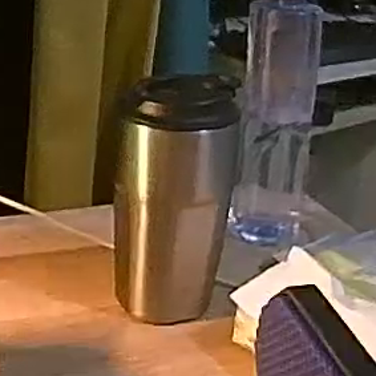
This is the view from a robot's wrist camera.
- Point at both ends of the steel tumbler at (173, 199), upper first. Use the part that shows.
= (187, 74) and (155, 324)
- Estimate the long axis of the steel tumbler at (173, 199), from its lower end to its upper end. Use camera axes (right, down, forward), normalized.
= [0.11, -0.91, -0.40]
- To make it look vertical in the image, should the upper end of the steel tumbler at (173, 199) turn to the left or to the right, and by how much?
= turn it 7° left
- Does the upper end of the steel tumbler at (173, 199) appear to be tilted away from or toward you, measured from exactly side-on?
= toward
